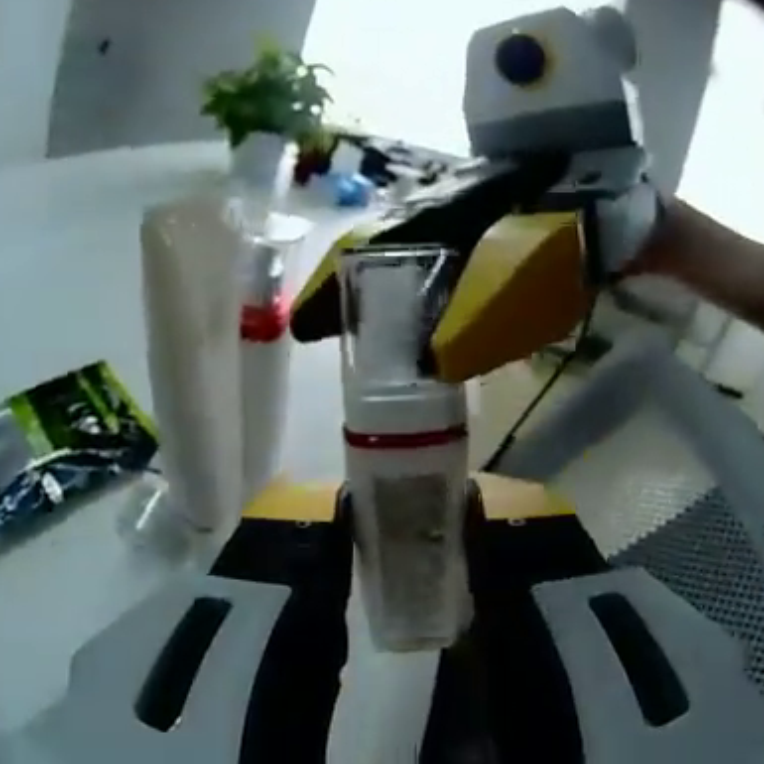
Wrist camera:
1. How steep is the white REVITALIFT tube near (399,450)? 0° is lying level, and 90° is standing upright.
63°
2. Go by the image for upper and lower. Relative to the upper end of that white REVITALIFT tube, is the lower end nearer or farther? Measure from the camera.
farther
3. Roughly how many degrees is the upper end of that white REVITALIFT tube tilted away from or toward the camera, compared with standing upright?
away by 13°
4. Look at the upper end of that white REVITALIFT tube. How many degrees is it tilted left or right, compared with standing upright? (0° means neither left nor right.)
left by 24°
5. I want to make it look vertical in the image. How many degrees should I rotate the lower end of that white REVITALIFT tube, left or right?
turn it left by 6°
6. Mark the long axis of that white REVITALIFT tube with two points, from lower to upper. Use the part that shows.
(420,649) and (379,246)
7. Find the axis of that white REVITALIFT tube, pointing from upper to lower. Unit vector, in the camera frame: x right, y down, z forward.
x=0.10, y=0.95, z=0.28
